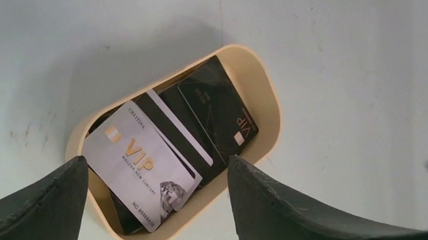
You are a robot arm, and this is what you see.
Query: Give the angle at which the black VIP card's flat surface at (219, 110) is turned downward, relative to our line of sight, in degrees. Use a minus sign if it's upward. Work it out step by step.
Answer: Normal (right, down, forward): x=0.65, y=-0.09, z=-0.76
Result: -9
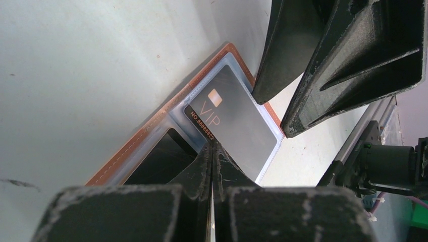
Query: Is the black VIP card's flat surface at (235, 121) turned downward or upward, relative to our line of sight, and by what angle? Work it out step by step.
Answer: Normal (right, down, forward): x=0.63, y=-0.06, z=-0.77
Result: 5° upward
